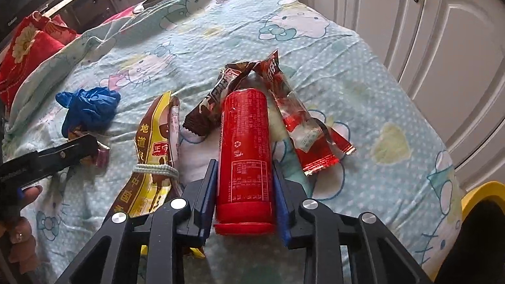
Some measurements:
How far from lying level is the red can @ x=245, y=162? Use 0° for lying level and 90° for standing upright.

1°

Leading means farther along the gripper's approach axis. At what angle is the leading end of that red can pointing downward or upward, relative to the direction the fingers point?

up by 40°

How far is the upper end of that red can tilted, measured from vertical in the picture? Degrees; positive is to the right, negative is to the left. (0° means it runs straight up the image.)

0

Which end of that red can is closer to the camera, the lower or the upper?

lower

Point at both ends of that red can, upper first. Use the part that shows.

x=245, y=88 and x=245, y=235

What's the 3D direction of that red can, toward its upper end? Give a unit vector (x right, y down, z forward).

x=-0.02, y=-0.88, z=0.47

